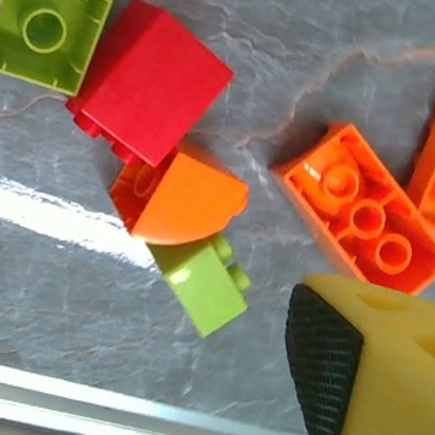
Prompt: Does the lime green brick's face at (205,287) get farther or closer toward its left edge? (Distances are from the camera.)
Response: closer

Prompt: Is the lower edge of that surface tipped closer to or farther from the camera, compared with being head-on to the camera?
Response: farther

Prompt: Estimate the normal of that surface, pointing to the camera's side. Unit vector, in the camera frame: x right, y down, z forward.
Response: [0.38, 0.45, -0.81]

